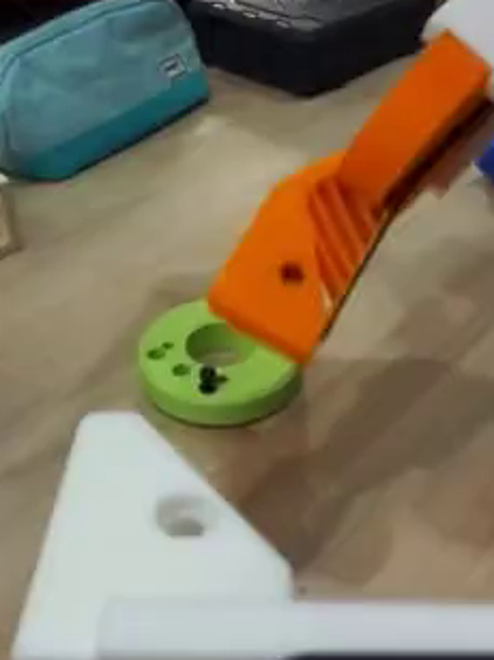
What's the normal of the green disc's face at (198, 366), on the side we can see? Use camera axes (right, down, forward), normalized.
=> x=-0.01, y=-0.77, z=-0.63
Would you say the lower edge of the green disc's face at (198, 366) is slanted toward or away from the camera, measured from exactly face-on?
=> toward
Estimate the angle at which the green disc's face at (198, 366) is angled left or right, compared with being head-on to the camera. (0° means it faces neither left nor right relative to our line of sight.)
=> left by 4°
